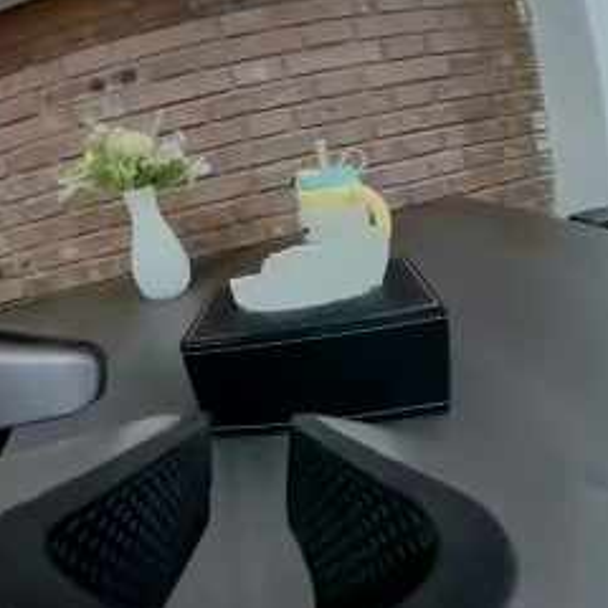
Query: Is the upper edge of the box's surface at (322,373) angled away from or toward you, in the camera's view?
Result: Toward.
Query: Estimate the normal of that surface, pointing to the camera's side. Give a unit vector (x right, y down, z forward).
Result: (-0.03, 0.40, -0.92)
